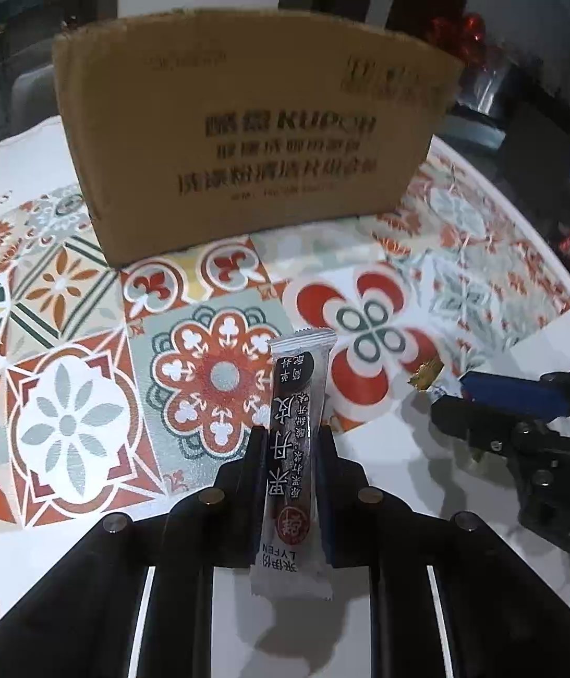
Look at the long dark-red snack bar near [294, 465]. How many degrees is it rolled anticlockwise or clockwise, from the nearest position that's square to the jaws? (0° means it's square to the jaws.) clockwise by 4 degrees
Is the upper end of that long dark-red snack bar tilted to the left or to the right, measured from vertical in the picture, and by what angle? right by 3 degrees
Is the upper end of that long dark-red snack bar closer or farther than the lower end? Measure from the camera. farther
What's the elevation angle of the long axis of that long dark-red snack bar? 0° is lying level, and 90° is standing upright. 1 degree
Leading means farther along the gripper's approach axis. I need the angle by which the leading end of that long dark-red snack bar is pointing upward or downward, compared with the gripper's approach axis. up by 47 degrees
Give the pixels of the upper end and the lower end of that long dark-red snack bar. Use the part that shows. [299, 330] and [287, 598]
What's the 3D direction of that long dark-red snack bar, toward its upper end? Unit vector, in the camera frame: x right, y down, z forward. [0.06, -0.86, 0.51]
